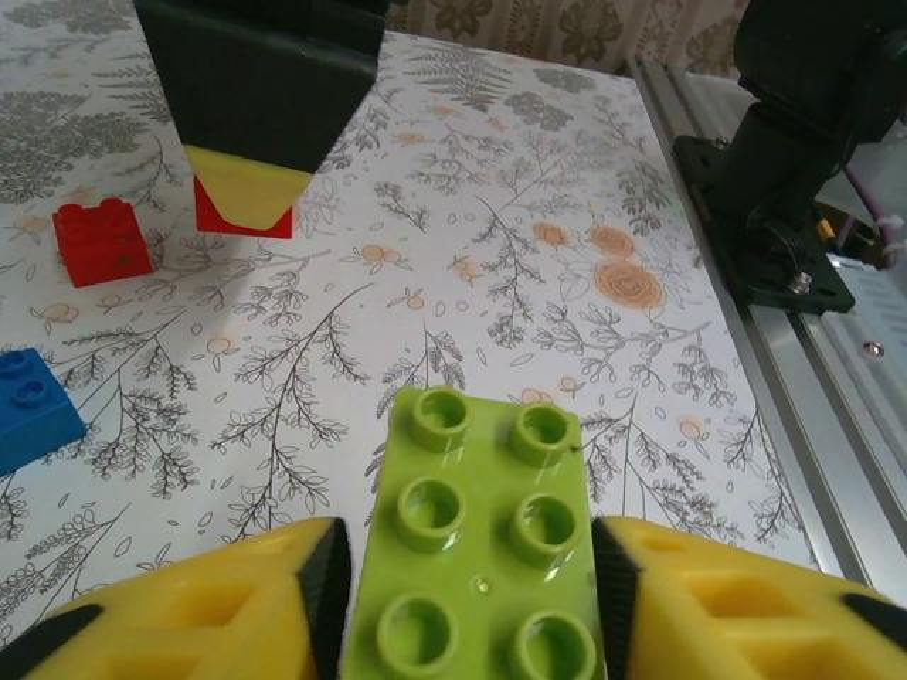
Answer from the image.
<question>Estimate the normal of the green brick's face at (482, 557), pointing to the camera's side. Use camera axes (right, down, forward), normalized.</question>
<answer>x=0.16, y=-0.66, z=-0.73</answer>
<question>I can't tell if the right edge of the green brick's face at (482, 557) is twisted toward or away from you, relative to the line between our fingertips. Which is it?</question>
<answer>away from me</answer>
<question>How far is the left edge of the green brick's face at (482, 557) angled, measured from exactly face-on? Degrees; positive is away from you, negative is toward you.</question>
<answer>-13</answer>
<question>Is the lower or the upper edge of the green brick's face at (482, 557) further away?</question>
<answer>the upper edge</answer>
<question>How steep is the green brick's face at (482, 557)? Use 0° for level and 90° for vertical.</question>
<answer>3 degrees</answer>
